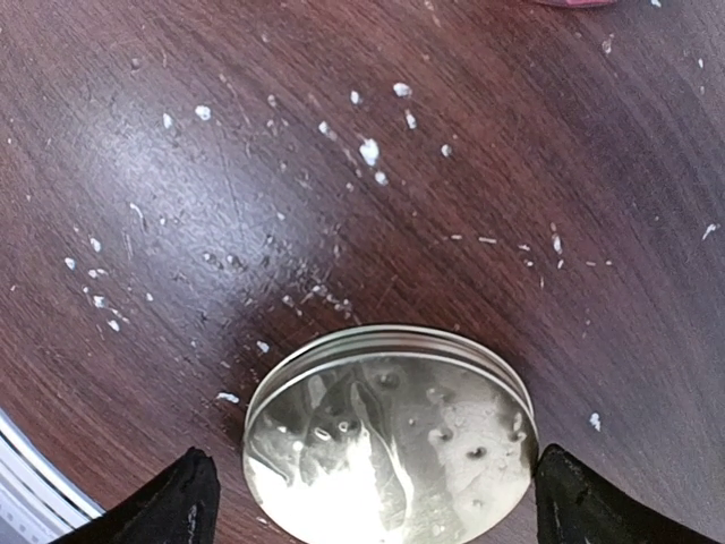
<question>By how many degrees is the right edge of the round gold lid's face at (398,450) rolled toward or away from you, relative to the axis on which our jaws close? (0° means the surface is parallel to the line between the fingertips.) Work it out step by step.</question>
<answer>Normal (right, down, forward): (0.00, 0.19, -0.98)
Line between the fingertips: (1.00, -0.02, -0.03)
Result: Away from me by 1°</answer>
